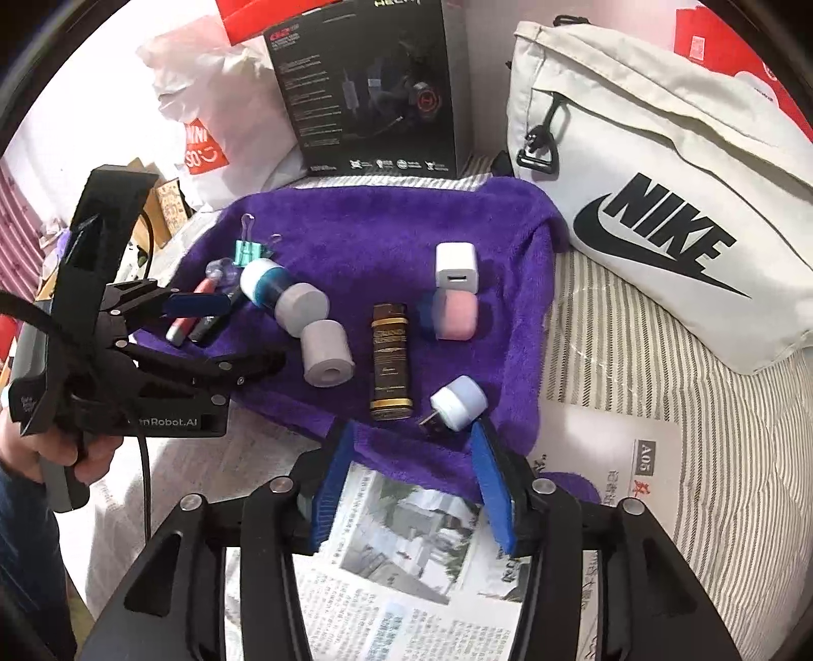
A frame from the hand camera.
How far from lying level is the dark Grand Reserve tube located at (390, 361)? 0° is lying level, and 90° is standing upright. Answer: 1°
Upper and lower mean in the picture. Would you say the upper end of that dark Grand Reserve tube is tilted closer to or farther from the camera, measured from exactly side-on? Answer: farther
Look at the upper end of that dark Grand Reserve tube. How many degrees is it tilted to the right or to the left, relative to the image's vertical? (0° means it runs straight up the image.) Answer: 0°
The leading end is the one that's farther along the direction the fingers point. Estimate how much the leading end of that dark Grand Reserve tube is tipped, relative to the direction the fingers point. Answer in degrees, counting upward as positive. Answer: 42
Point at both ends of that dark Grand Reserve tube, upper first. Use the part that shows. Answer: (390, 303) and (391, 420)
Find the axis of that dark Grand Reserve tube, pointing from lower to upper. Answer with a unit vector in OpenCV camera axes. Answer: [-0.03, -0.81, 0.58]
